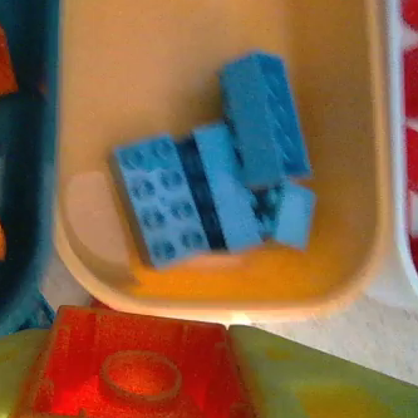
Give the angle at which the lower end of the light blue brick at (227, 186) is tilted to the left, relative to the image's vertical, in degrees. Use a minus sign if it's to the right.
-17
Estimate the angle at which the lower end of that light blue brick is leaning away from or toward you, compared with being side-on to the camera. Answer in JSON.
{"direction": "away", "degrees": 2}
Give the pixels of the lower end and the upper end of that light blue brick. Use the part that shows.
(246, 249) and (207, 125)
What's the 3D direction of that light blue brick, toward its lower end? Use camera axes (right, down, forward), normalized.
(0.29, 0.96, 0.07)
